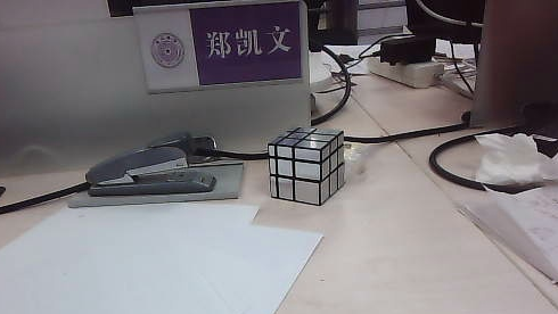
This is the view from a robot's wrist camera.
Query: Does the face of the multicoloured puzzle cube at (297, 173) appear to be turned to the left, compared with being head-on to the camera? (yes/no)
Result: yes
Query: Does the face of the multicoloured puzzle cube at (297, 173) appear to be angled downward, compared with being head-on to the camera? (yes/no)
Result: yes
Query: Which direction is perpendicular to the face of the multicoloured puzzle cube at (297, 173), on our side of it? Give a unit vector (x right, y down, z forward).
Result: (-0.50, 0.30, -0.81)
